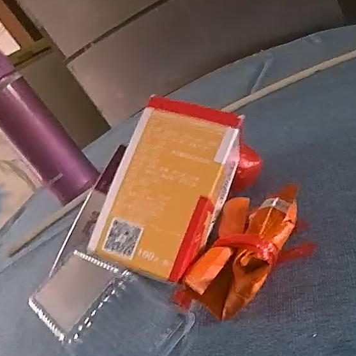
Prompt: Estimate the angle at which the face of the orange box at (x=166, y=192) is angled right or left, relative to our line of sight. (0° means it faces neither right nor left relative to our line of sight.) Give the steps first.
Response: Normal (right, down, forward): [-0.21, -0.29, -0.93]
Result: Left by 14 degrees

